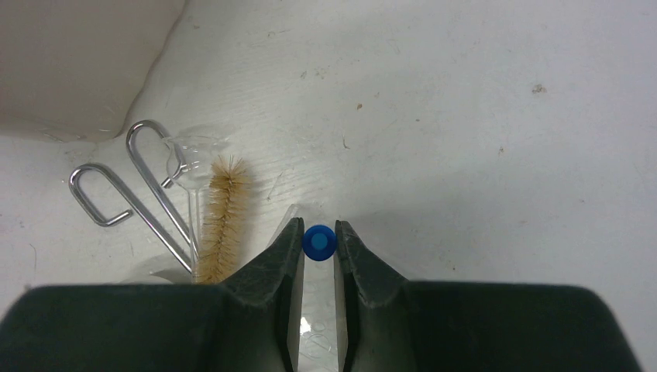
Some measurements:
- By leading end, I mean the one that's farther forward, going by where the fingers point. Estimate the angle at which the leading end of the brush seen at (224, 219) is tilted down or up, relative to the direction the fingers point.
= 40 deg up.
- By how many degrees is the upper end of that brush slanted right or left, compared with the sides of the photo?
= 9 deg right.
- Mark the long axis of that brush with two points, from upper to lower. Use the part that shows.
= (234, 158) and (213, 284)
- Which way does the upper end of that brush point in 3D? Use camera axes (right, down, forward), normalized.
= (0.17, -0.99, 0.01)
